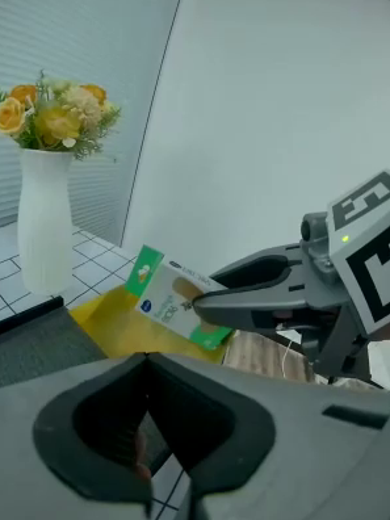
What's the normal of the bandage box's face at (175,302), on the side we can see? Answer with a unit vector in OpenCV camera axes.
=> x=-0.06, y=0.38, z=-0.92
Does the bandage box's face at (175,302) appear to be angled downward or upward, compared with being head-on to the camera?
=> Down.
